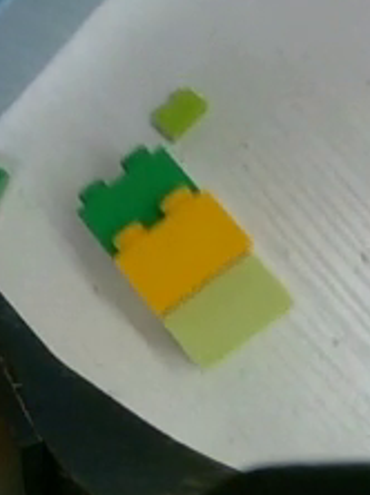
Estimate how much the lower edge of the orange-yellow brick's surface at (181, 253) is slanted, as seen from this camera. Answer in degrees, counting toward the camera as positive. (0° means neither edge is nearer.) 4
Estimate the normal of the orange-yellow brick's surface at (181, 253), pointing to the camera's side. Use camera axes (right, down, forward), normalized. [-0.02, -0.08, -1.00]
